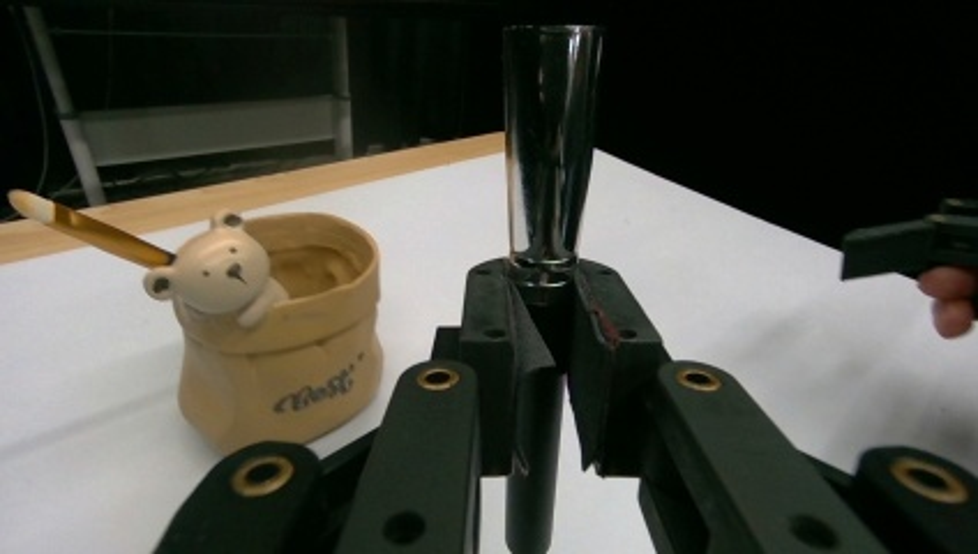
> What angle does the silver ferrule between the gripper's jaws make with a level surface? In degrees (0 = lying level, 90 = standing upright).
79 deg
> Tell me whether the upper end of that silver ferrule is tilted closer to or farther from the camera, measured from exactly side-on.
closer
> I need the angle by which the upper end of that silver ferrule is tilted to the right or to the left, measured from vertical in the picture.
right by 1 deg
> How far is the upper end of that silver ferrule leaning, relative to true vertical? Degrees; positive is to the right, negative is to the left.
-10
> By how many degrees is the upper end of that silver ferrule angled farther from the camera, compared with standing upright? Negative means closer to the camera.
4
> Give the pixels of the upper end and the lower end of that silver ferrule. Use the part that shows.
column 551, row 25 and column 547, row 287
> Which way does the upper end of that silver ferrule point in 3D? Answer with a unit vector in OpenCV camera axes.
(-0.04, -0.88, -0.48)
